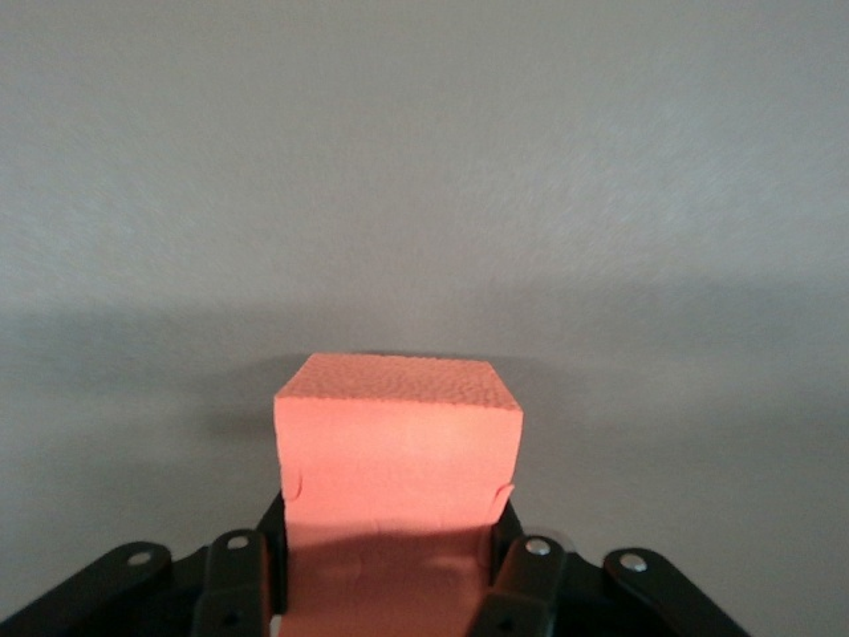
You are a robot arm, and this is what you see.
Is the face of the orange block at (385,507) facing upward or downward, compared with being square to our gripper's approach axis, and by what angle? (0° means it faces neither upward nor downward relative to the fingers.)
Downward by 4°.

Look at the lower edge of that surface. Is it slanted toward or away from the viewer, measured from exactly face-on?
Away from the viewer.

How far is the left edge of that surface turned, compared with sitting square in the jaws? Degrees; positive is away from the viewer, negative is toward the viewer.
-3

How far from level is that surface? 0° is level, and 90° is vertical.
4°.

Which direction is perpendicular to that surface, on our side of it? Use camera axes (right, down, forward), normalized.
x=0.04, y=0.15, z=-0.99

